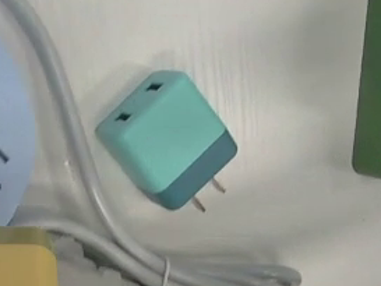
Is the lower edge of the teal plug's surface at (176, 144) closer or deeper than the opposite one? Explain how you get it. Normal (right, down, forward): [0.51, 0.14, -0.85]
Result: deeper
